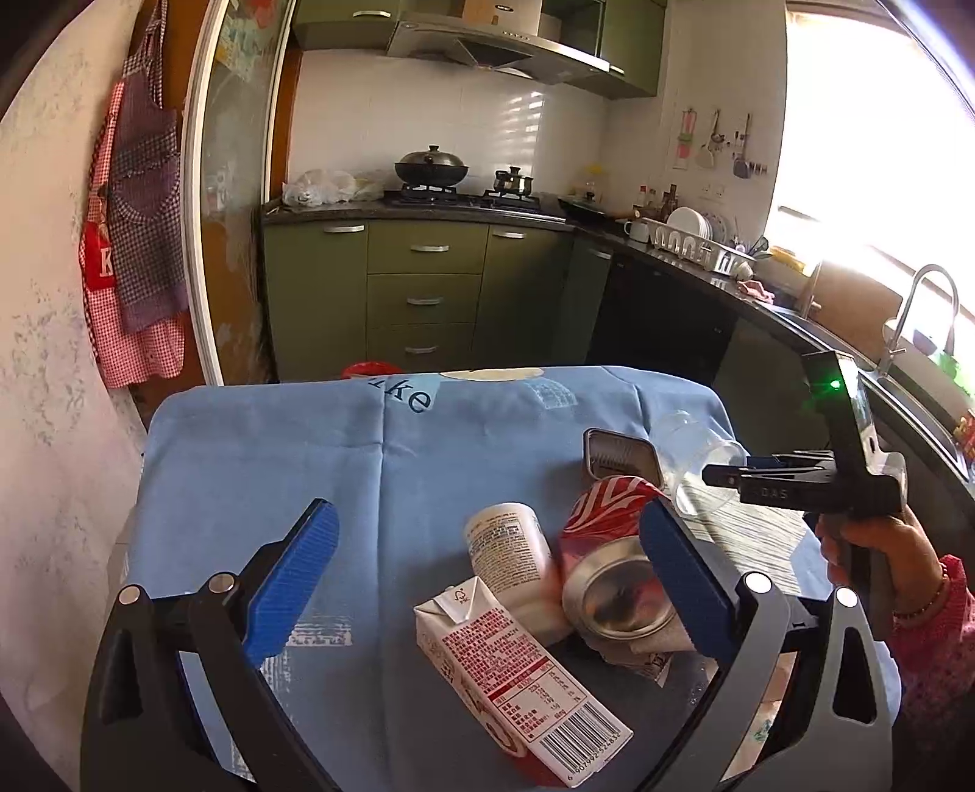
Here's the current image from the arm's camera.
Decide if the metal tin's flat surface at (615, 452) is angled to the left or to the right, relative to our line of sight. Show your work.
Normal (right, down, forward): x=0.10, y=-0.74, z=-0.67
Result: right
